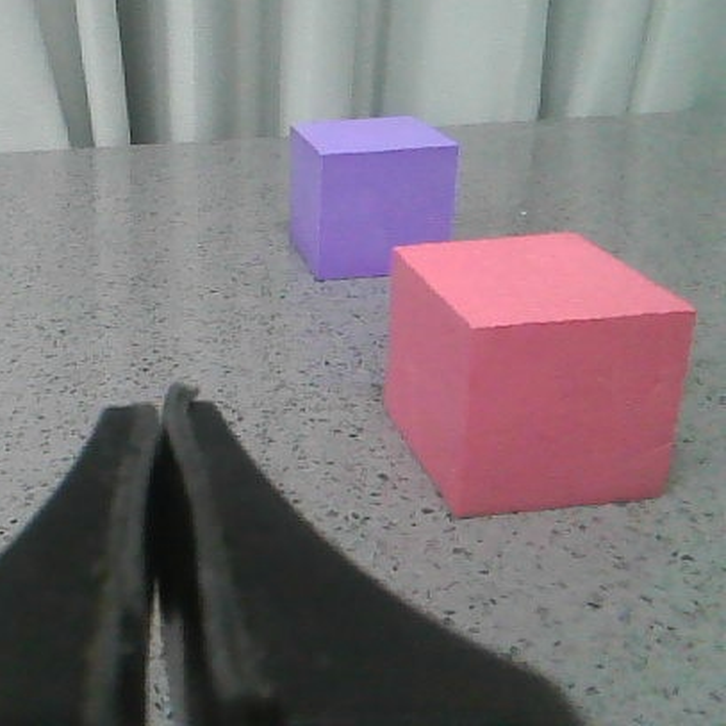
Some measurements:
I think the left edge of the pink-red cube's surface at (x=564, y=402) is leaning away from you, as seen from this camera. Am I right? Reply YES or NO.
NO
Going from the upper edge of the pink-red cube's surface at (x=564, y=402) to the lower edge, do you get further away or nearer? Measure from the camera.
Further away
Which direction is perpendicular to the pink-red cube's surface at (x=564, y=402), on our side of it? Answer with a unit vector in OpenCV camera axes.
x=0.27, y=0.47, z=-0.84
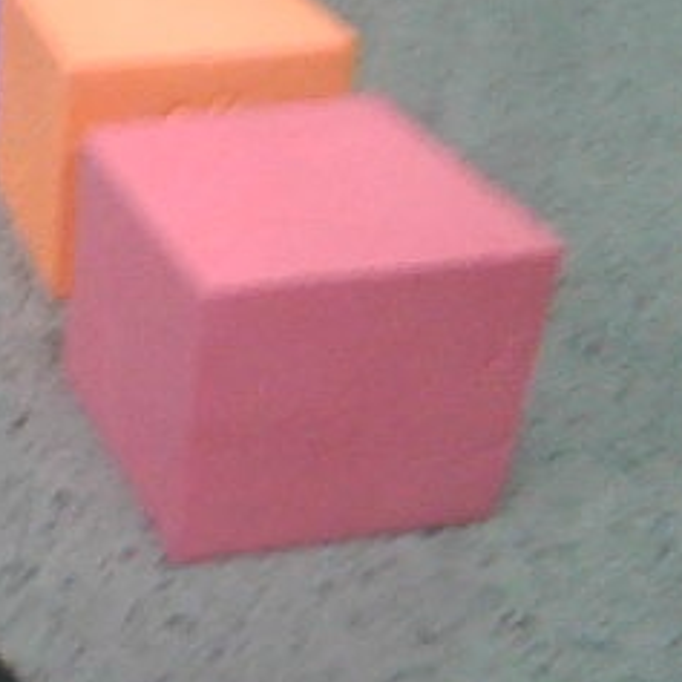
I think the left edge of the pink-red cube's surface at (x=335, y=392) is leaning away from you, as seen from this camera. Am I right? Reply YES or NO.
NO
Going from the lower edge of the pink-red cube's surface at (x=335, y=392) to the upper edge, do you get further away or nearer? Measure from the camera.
Nearer
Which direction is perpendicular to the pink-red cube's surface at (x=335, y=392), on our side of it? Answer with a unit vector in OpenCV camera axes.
x=0.42, y=0.56, z=-0.71
